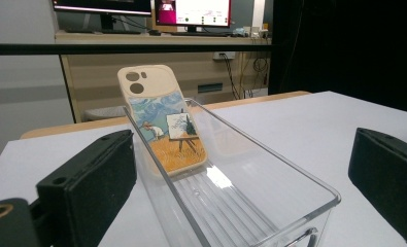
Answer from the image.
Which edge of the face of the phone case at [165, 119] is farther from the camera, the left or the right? The right edge.
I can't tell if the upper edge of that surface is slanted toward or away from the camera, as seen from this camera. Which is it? Away from the camera.
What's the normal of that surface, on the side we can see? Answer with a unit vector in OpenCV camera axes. x=0.32, y=-0.48, z=-0.82
